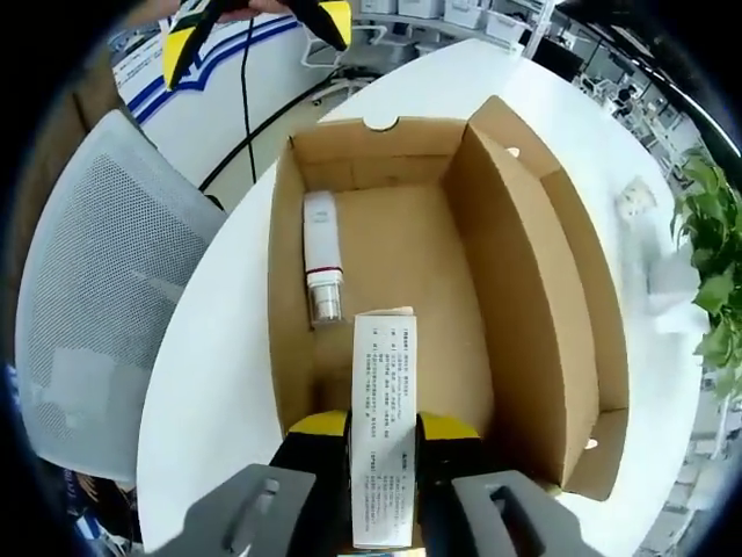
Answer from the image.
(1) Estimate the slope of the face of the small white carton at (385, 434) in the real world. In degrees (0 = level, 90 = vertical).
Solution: 7°.
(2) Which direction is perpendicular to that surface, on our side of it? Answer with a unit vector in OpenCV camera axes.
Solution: x=-0.02, y=-0.47, z=-0.88
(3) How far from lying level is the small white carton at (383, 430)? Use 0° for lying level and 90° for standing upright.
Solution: 7°.
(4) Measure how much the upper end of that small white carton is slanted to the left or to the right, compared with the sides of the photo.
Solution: 0°.
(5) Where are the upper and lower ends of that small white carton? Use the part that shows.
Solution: (384, 307) and (382, 549)
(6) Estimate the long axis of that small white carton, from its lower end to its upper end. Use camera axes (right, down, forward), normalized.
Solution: x=0.03, y=-0.88, z=0.47
